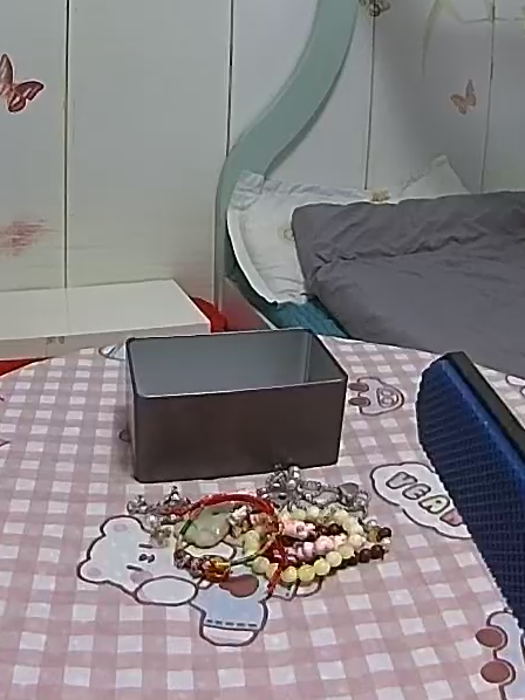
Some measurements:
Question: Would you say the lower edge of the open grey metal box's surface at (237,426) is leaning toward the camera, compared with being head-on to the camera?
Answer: no

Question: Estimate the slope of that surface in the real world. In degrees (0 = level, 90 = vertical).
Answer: 89 degrees

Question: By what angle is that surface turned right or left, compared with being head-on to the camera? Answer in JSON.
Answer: {"direction": "right", "degrees": 15}

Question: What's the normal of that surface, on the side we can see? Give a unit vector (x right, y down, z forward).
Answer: x=0.25, y=0.40, z=-0.88

